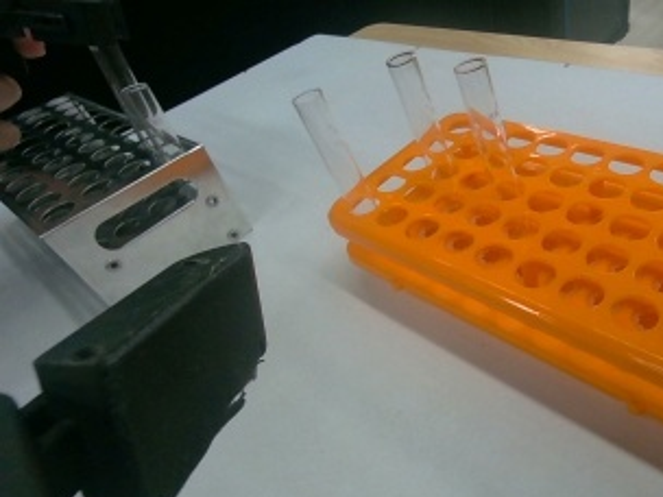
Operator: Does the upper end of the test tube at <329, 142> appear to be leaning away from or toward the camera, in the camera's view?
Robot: toward the camera
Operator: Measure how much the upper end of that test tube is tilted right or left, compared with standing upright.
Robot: left by 5 degrees
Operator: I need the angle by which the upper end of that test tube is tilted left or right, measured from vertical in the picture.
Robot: left by 27 degrees
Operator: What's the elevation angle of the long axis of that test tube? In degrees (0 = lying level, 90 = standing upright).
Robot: 85 degrees
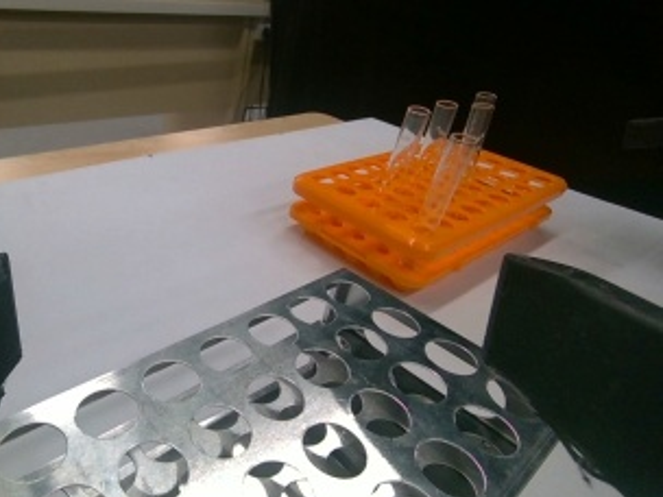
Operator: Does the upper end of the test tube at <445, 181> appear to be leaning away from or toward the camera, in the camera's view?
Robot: toward the camera
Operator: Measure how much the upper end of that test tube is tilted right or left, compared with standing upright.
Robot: right by 4 degrees
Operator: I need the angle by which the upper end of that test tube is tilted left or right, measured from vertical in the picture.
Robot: right by 25 degrees
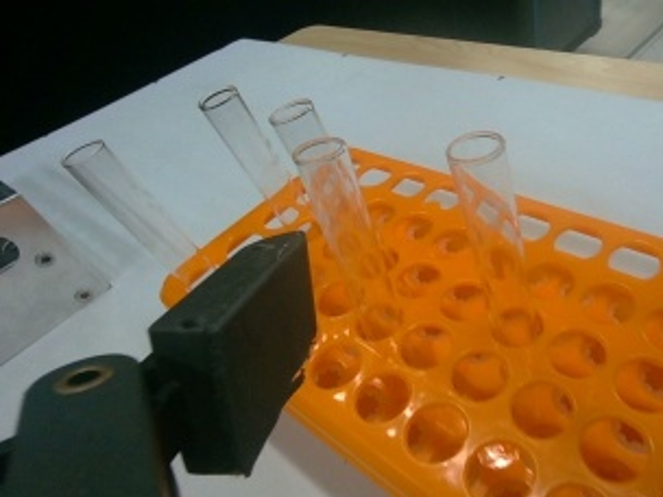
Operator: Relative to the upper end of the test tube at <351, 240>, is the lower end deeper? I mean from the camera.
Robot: yes
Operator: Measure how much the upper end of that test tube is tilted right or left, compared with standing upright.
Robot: right by 3 degrees
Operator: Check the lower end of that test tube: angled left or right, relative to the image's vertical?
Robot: right
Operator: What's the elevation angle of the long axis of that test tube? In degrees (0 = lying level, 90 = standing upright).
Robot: 85 degrees
